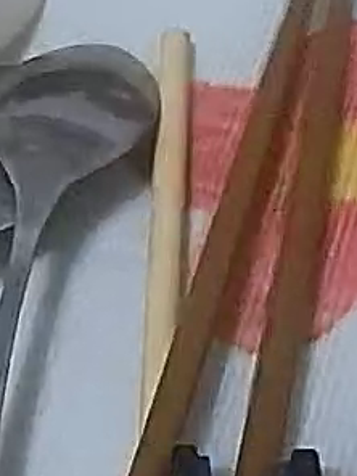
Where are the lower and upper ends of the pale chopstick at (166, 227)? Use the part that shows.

(155, 424) and (179, 29)

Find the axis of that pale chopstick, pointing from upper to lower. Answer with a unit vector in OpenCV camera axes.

[-0.04, 0.84, -0.55]

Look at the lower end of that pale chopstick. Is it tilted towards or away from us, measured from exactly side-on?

towards

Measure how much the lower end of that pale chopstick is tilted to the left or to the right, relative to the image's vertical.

left by 4°

